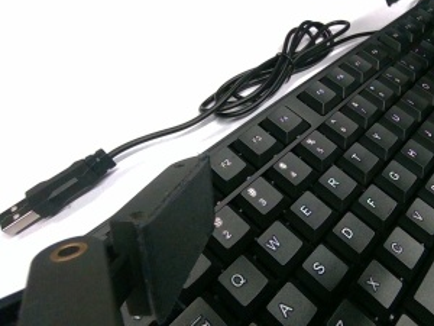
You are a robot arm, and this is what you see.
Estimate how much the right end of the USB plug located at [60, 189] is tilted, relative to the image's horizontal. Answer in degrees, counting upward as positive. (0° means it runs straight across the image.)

35

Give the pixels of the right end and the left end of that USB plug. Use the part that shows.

[108, 156] and [2, 229]

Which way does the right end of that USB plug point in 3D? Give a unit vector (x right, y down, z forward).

[0.73, -0.64, 0.24]

